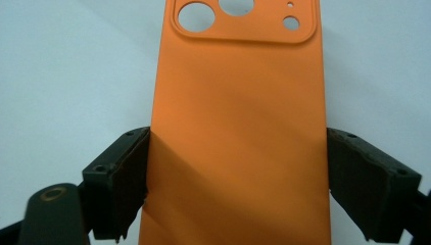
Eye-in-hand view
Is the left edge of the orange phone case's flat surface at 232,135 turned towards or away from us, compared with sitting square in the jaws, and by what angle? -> 1 degree away from us
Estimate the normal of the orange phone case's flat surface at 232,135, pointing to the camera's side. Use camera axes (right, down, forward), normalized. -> x=-0.01, y=-0.17, z=-0.98
